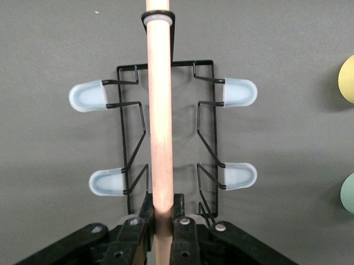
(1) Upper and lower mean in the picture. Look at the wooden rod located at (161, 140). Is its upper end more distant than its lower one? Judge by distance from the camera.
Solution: nope
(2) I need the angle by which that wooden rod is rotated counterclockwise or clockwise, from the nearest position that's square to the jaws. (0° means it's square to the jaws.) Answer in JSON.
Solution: {"direction": "none", "degrees": 0}
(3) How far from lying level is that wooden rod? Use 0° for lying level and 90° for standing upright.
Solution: 1°
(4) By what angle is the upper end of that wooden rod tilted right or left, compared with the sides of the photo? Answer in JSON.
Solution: {"direction": "left", "degrees": 1}
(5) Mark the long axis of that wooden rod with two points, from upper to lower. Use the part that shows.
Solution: (158, 20) and (164, 264)
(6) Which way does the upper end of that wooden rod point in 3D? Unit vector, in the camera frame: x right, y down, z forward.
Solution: (-0.02, -0.99, -0.12)
